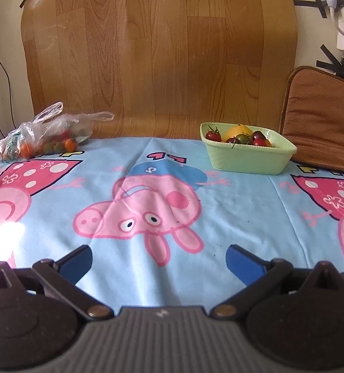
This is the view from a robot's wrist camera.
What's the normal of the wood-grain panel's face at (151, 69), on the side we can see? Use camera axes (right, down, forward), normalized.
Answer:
x=-0.16, y=0.57, z=-0.81
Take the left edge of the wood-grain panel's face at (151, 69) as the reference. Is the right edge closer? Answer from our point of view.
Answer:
yes
